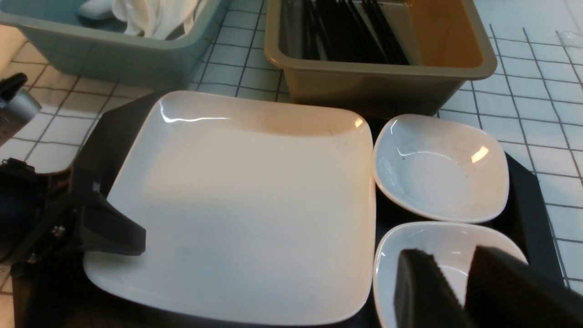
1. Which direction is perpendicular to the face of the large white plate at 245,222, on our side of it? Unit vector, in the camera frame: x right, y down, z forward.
(0.02, -0.61, -0.79)
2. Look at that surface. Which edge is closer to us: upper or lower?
Lower.
